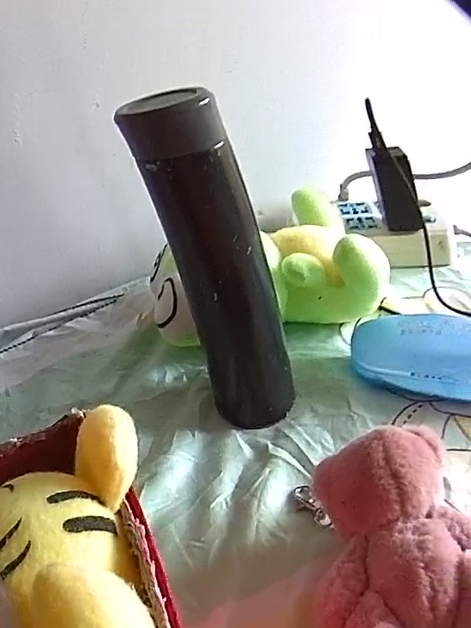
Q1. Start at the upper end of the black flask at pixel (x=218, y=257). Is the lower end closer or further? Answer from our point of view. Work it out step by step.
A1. Ends: lower (x=261, y=429); upper (x=152, y=93)
Axis, upper to lower (right, down, forward): [0.20, 0.87, 0.45]
Result: Further.

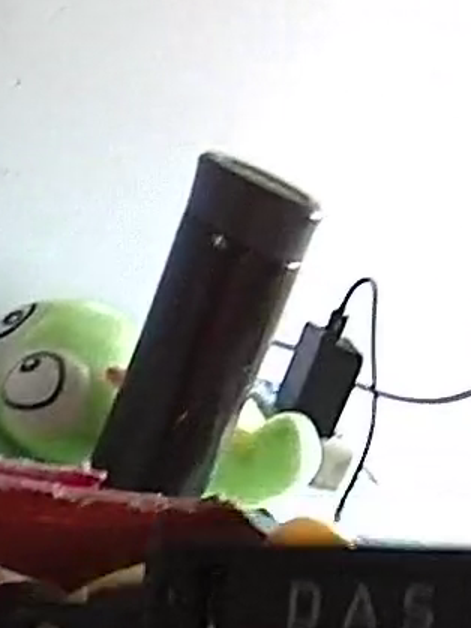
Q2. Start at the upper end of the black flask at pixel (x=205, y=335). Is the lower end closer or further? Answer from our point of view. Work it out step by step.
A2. Ends: lower (x=137, y=498); upper (x=265, y=171)
Axis, upper to lower (right, down, forward): [-0.40, 0.89, 0.22]
Result: Further.

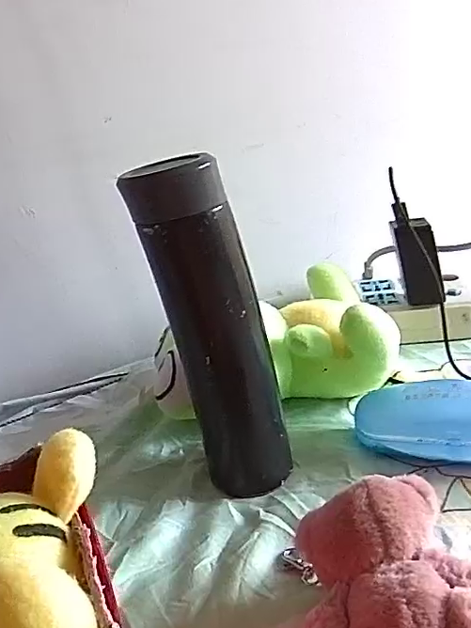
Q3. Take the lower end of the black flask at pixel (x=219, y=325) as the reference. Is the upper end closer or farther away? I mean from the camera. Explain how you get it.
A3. Ends: upper (x=164, y=160); lower (x=256, y=496)
Axis, lower to upper (right, down, forward): [-0.22, -0.93, -0.30]
Result: Closer.

